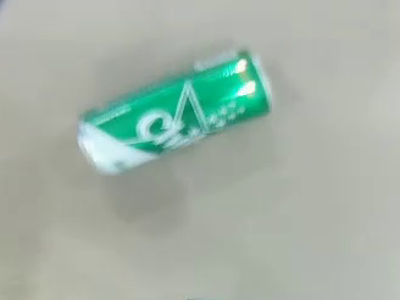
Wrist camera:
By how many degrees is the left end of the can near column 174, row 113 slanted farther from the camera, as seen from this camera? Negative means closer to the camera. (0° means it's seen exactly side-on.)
3

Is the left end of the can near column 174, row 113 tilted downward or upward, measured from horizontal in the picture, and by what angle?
Down by 24°

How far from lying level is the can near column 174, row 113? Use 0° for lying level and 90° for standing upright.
0°

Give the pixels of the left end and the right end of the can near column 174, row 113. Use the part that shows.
column 85, row 157 and column 265, row 75

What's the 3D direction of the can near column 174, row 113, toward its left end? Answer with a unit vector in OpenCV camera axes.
x=-0.91, y=0.41, z=0.04

